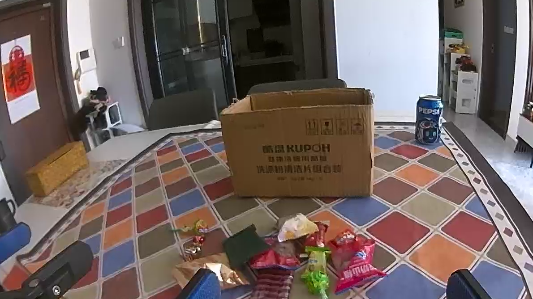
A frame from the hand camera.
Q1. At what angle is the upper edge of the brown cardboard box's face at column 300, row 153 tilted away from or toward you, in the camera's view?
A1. toward by 25°

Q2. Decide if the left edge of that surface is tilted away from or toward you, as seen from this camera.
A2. away

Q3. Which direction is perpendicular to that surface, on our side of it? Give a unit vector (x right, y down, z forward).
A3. [-0.29, 0.41, -0.86]

